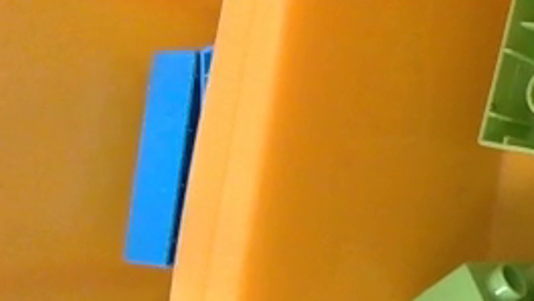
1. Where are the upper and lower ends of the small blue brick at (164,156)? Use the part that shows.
(180,49) and (147,265)
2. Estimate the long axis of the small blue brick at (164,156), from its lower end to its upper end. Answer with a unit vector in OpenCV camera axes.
(0.12, -0.99, 0.05)
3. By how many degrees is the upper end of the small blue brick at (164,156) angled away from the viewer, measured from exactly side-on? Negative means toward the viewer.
2
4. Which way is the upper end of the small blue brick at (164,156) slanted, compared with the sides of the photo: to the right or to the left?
To the right.
